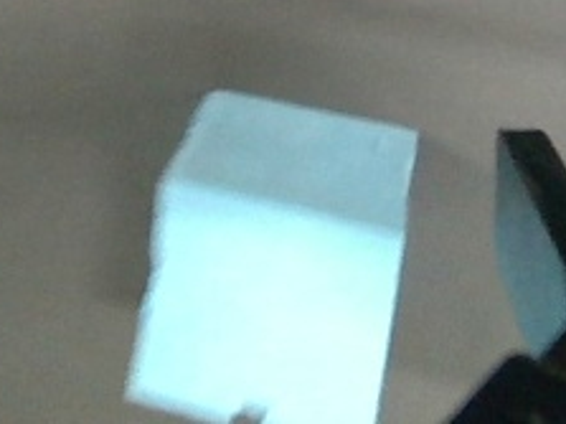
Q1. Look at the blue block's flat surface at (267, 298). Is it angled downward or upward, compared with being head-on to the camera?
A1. downward

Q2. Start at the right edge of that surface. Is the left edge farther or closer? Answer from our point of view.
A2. farther

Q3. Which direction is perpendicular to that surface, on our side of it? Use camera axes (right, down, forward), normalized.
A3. (-0.19, 0.45, -0.87)

